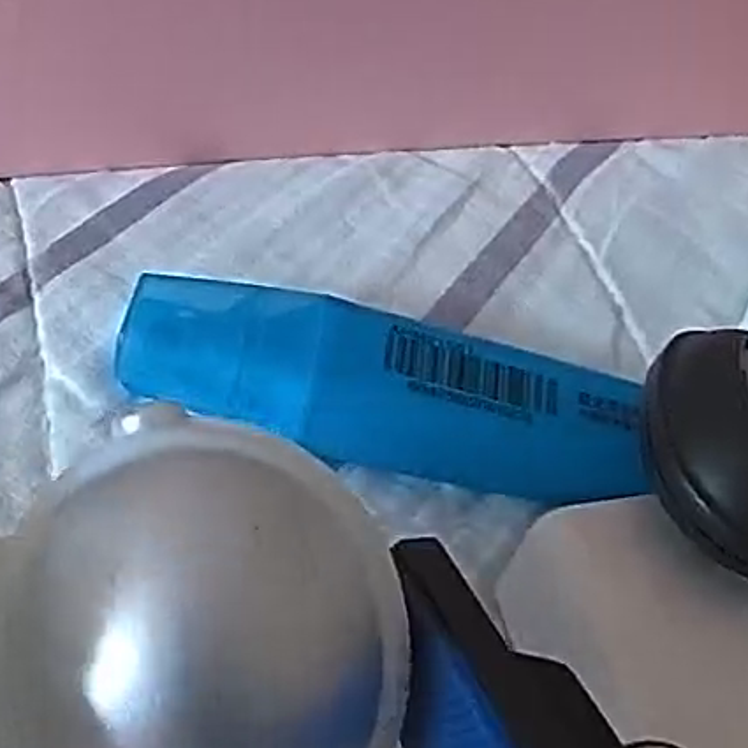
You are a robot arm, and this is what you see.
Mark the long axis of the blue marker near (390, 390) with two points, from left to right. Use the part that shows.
(123, 317) and (655, 461)
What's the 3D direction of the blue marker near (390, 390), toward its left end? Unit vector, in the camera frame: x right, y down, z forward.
x=-0.96, y=-0.26, z=-0.10
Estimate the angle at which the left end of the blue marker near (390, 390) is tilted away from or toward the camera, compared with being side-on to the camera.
7° toward the camera
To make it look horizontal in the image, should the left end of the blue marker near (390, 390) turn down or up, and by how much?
turn it 15° down
